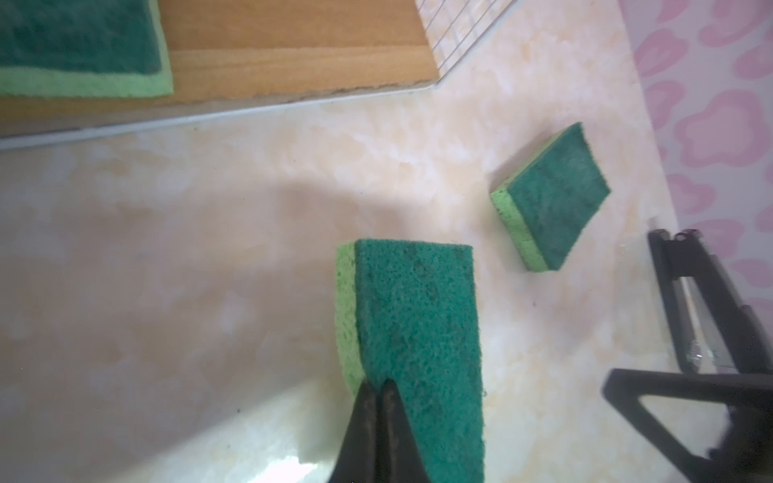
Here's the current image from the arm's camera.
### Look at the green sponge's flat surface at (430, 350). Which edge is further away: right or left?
Right.

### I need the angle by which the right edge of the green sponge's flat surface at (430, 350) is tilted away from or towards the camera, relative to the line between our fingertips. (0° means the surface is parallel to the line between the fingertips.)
Away by 33 degrees.

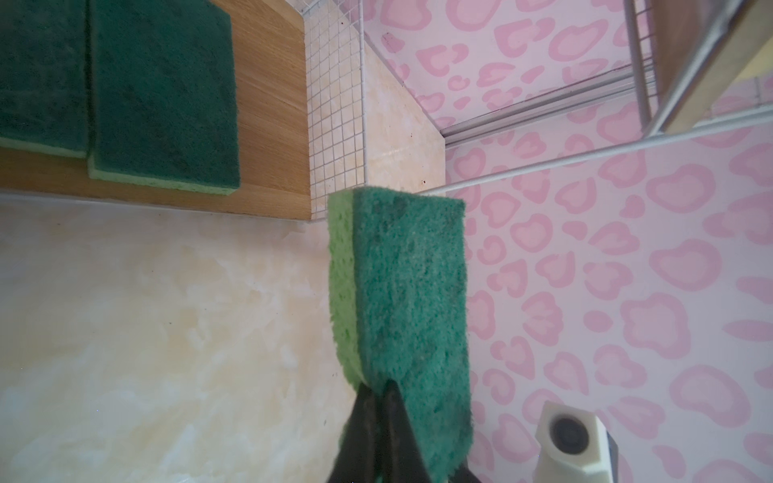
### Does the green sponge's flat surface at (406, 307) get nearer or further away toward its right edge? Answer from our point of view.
Further away.

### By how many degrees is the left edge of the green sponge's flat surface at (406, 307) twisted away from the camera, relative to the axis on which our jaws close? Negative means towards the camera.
-42

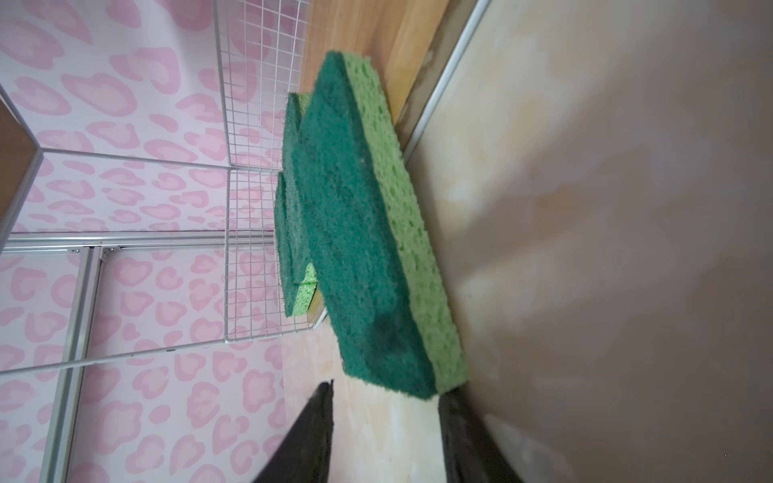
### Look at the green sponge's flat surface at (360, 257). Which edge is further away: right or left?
Left.

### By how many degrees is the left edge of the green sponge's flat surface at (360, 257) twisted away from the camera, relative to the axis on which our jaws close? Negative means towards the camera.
56

